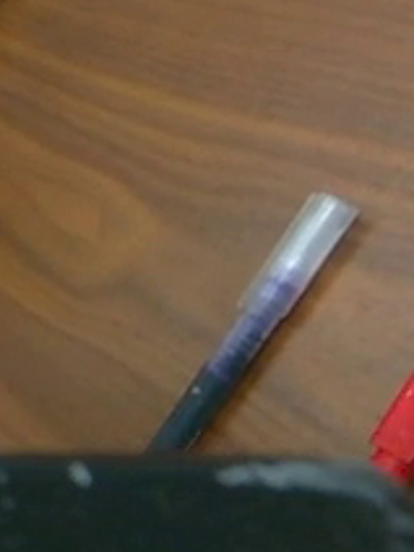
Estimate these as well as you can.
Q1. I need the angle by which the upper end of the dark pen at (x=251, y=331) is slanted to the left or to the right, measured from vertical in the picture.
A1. 34° right

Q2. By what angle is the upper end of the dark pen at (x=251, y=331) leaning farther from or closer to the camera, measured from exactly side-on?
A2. 2° farther

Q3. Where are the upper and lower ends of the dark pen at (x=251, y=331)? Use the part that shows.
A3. (x=339, y=198) and (x=166, y=459)

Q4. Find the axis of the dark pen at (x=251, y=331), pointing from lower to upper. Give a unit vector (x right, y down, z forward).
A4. (0.51, -0.86, 0.05)

